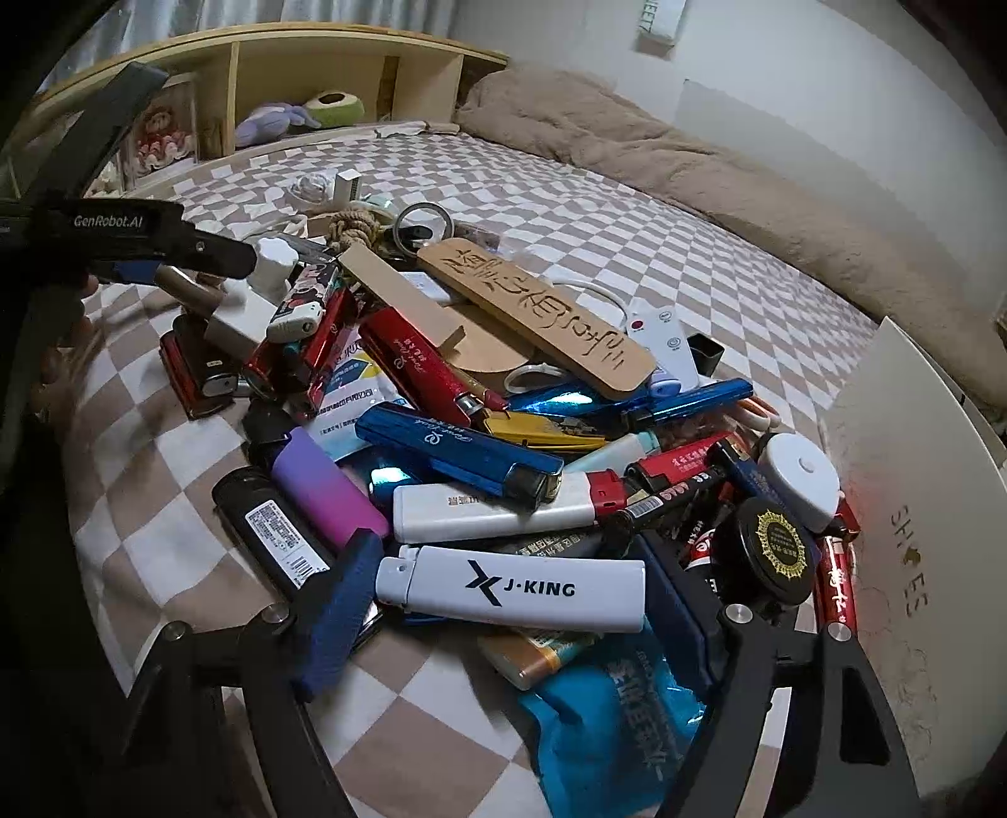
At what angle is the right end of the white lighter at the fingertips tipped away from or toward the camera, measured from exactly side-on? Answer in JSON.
{"direction": "toward", "degrees": 9}
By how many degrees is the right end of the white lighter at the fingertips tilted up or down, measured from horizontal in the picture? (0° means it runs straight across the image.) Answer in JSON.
{"direction": "down", "degrees": 6}
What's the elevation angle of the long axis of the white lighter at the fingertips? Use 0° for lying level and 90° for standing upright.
18 degrees.
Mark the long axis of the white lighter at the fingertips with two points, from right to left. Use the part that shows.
(645, 598) and (377, 572)
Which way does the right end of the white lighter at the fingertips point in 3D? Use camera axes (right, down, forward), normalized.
[0.98, 0.03, -0.18]
